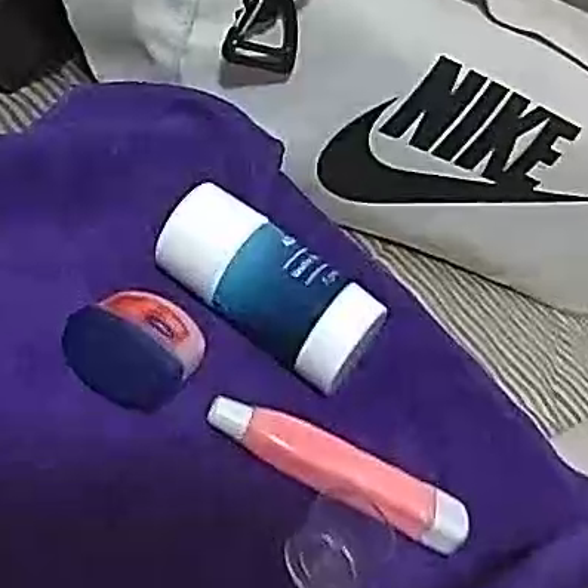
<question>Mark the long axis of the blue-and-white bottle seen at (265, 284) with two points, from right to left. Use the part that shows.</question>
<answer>(361, 356) and (166, 215)</answer>
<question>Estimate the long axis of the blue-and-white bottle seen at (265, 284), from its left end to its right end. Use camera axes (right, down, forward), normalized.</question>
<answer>x=0.80, y=0.56, z=-0.20</answer>
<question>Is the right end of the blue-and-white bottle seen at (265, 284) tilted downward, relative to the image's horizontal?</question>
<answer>yes</answer>
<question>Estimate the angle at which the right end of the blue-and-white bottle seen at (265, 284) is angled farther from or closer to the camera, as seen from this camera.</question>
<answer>closer by 14 degrees</answer>
